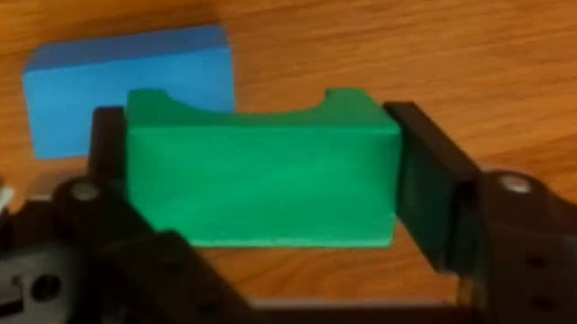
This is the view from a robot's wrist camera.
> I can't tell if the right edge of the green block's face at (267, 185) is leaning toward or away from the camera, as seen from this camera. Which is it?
away from the camera
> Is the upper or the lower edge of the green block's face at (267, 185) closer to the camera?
the upper edge
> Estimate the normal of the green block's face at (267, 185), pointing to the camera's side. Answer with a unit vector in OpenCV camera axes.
x=0.16, y=0.28, z=-0.95
